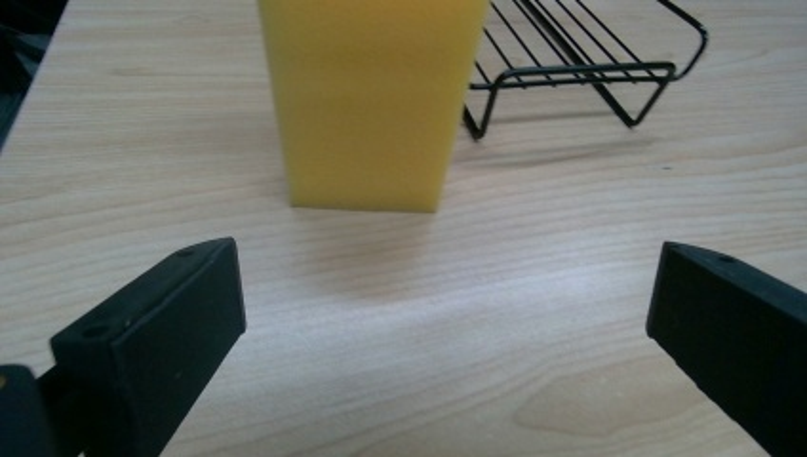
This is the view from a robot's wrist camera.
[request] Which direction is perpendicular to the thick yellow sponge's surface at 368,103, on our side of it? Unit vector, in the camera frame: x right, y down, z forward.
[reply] [0.04, 0.81, -0.59]
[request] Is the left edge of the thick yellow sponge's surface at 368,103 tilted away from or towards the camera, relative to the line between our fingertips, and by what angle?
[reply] 3° towards the camera.
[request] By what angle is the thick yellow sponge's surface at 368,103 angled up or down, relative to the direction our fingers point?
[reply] 35° down.
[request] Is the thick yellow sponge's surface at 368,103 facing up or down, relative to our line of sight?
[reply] Down.
